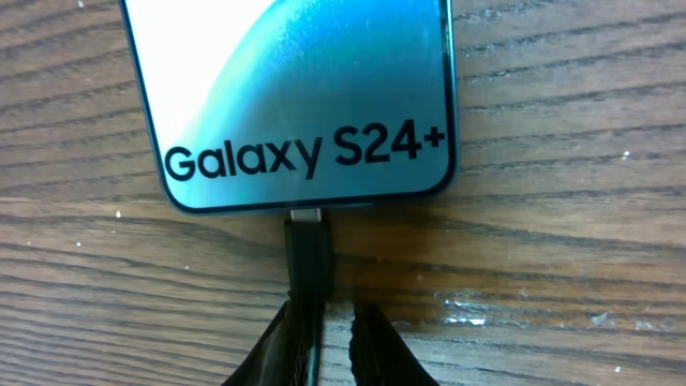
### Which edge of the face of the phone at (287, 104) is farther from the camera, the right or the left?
Left.

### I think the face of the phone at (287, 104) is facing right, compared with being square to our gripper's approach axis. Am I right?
No.

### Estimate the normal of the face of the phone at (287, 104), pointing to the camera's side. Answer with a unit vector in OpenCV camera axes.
x=-0.14, y=0.24, z=-0.96

